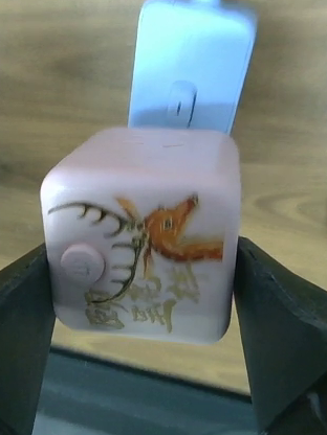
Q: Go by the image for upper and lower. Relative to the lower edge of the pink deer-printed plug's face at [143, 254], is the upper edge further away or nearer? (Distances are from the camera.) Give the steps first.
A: Normal (right, down, forward): x=-0.07, y=0.48, z=-0.88
Result: nearer
